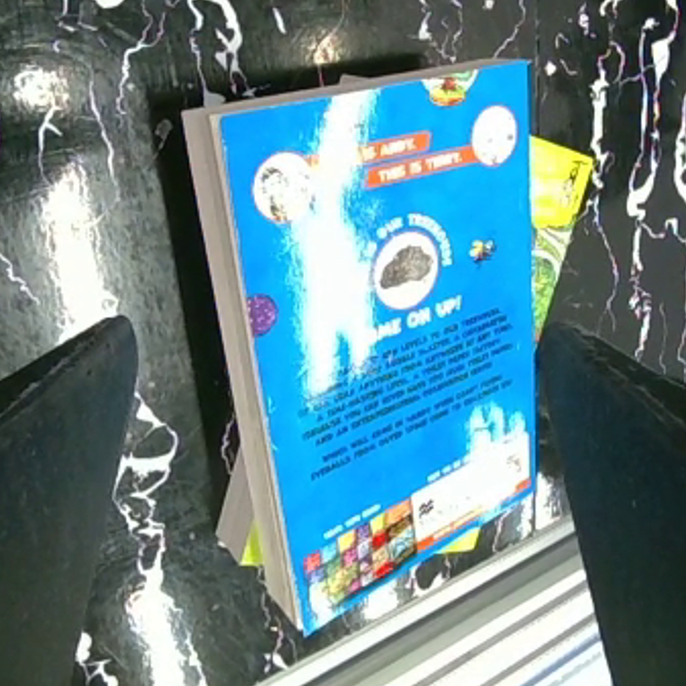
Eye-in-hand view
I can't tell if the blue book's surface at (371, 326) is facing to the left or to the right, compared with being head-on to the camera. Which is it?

Right

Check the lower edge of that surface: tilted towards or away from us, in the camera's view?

Away

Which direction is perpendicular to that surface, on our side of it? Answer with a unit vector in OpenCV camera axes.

(0.53, 0.31, -0.79)

